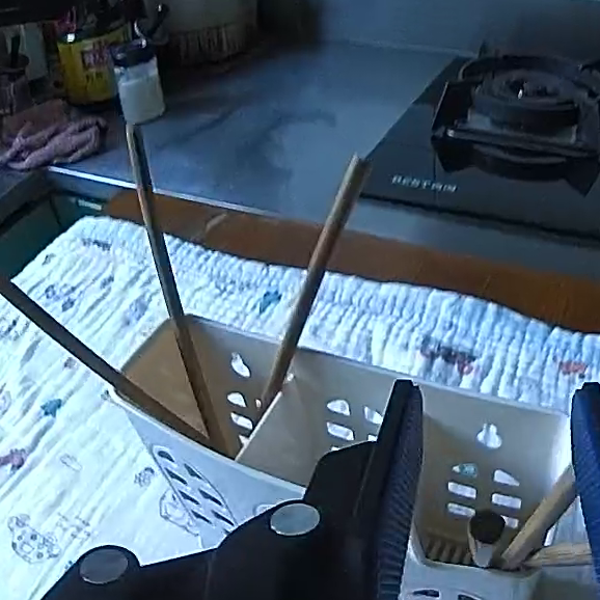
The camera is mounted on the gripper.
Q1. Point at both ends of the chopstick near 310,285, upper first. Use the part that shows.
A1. 362,157 and 263,414

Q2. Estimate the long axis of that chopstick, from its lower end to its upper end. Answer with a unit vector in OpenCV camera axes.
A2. [0.30, -0.79, -0.53]

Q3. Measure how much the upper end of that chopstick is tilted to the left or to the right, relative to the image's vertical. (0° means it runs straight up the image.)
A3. Right by 21 deg

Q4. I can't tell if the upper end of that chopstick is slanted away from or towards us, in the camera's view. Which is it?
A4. Towards

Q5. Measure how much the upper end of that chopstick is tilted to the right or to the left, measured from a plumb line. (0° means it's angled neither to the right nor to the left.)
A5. Right by 25 deg

